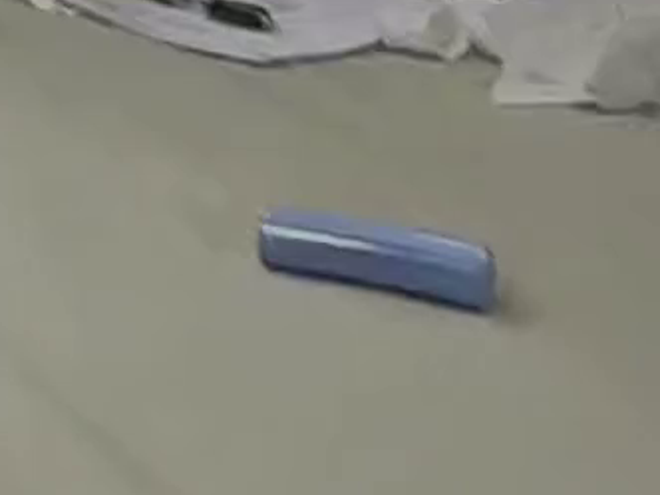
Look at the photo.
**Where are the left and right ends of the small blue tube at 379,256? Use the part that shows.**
260,237 and 497,281

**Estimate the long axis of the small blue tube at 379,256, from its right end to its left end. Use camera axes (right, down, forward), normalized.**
x=-0.95, y=-0.12, z=0.30

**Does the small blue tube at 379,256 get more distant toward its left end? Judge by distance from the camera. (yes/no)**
yes

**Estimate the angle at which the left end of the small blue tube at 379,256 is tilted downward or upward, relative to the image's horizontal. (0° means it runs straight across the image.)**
10° up

